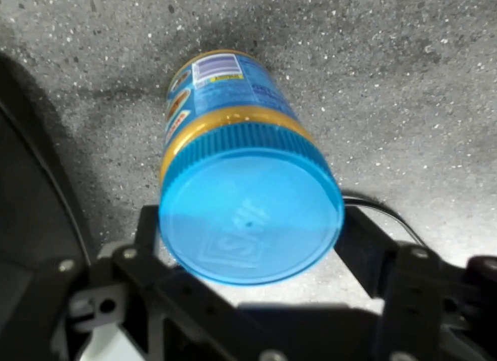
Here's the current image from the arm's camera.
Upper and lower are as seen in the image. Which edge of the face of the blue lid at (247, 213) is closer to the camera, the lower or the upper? Upper.
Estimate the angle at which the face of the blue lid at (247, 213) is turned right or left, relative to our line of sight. Right by 11°.
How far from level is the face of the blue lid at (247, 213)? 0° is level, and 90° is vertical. 4°.
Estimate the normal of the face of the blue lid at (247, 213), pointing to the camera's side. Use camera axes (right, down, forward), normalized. [0.16, 0.51, -0.85]
